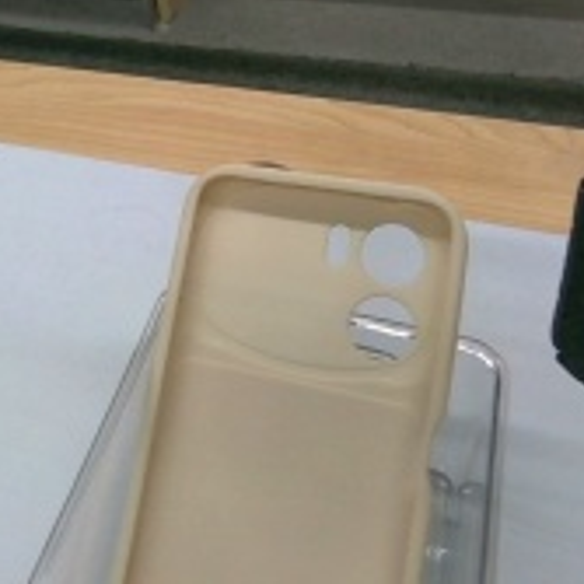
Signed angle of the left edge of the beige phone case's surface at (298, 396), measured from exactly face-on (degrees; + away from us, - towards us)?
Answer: 5
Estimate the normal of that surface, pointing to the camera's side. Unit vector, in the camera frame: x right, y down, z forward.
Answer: x=-0.09, y=-0.14, z=-0.99
